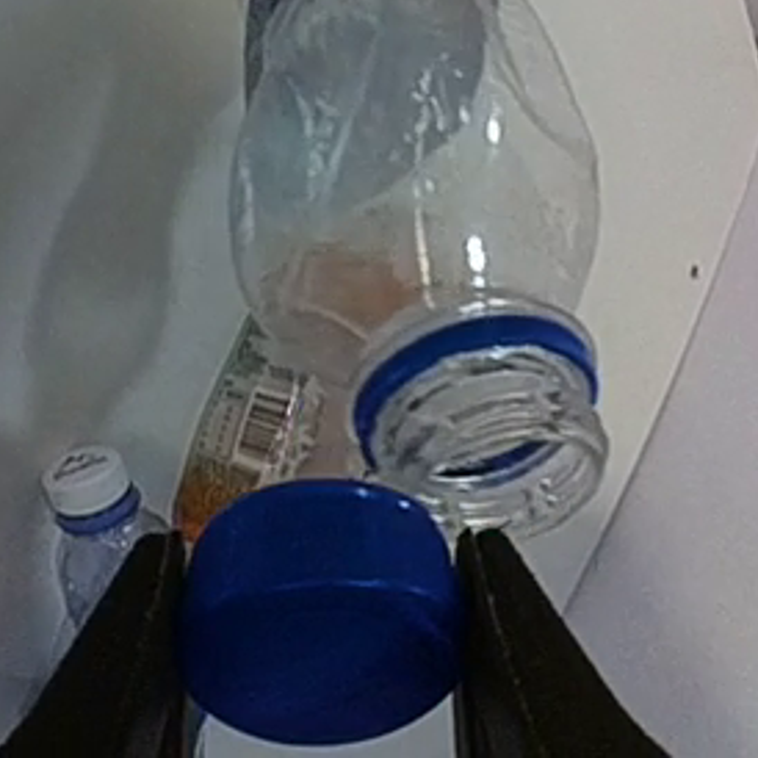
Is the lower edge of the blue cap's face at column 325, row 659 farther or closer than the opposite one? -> Farther
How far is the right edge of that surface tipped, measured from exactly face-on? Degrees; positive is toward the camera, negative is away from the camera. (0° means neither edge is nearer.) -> -1
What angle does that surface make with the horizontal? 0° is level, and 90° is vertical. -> 45°
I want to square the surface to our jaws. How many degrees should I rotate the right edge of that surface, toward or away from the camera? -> 0°
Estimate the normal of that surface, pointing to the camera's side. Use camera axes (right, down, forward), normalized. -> (0.07, 0.49, -0.87)
